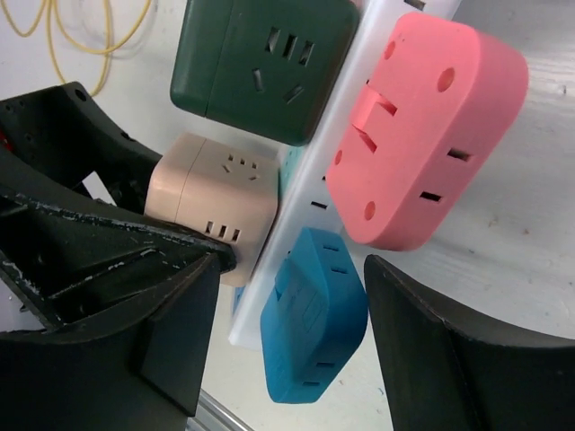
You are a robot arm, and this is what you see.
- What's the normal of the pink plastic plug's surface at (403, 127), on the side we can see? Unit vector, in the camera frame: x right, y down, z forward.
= (-0.91, -0.22, -0.35)
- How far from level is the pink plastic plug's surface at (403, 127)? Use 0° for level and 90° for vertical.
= 42°
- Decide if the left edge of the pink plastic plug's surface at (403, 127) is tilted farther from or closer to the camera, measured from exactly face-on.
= Farther
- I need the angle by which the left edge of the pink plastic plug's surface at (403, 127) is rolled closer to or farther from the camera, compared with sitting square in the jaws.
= Farther by 65°
